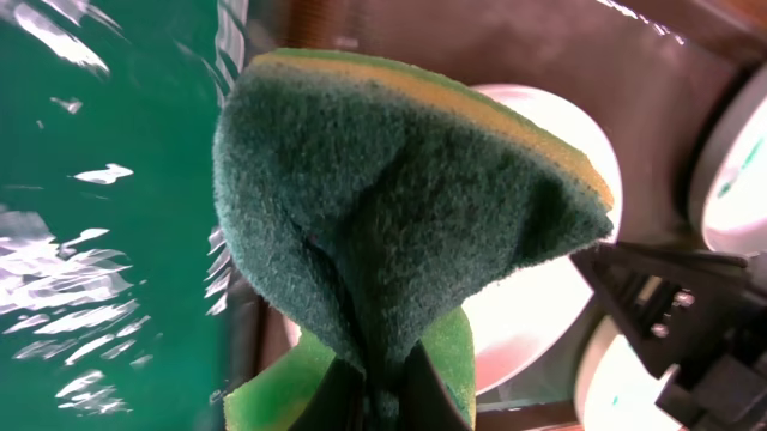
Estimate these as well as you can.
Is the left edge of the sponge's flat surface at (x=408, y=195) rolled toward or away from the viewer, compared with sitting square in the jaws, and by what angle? 1 degree toward
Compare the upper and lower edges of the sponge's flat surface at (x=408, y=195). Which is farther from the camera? lower
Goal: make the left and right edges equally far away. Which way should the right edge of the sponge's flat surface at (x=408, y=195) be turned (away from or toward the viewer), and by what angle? turn it 5 degrees toward the viewer
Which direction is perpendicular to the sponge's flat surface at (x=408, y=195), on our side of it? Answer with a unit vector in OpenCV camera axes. x=0.02, y=0.37, z=-0.93
